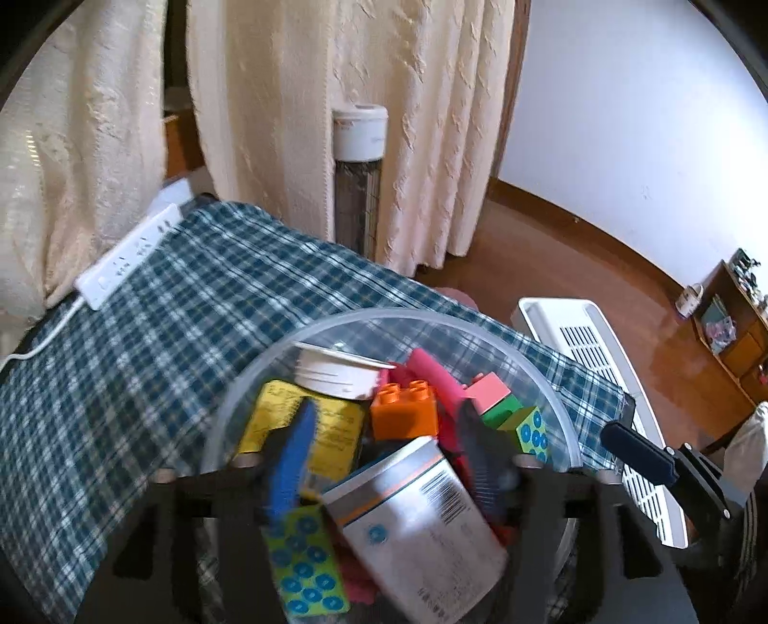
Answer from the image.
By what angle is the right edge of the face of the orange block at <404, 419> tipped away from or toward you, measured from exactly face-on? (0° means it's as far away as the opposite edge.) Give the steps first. Normal (right, down, forward): x=-0.10, y=-0.08, z=-0.99
Result: 2° toward.
